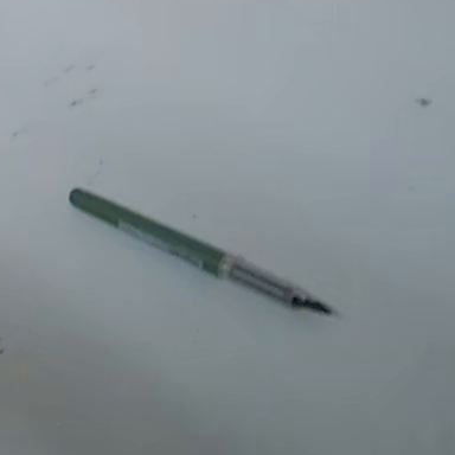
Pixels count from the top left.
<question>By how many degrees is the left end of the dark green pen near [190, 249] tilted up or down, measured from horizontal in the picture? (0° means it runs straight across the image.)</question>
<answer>Up by 24°.</answer>
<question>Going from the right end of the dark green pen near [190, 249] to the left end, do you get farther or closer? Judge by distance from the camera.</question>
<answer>Farther.</answer>
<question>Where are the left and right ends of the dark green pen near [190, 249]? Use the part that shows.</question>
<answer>[69, 195] and [330, 313]</answer>
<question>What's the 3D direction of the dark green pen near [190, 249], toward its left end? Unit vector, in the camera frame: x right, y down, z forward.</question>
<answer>(-0.91, -0.32, 0.26)</answer>
